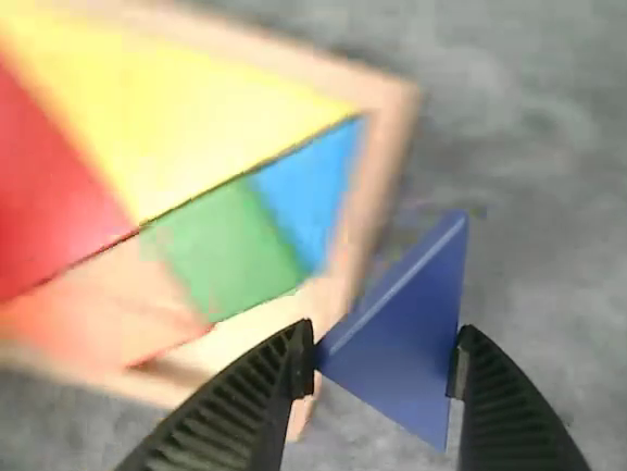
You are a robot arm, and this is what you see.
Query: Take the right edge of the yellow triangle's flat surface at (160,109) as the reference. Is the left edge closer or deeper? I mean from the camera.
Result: deeper
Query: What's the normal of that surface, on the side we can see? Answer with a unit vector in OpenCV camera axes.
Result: x=-0.09, y=0.31, z=-0.94
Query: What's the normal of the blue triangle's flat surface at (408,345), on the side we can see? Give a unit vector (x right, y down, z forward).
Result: x=0.17, y=0.49, z=-0.86
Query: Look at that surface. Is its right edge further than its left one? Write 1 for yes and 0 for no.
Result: 1
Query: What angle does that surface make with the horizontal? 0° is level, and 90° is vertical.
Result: 19 degrees
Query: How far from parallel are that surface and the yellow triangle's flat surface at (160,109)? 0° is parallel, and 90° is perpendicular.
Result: 19 degrees
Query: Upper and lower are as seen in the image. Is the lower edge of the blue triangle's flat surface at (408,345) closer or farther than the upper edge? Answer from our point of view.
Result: farther
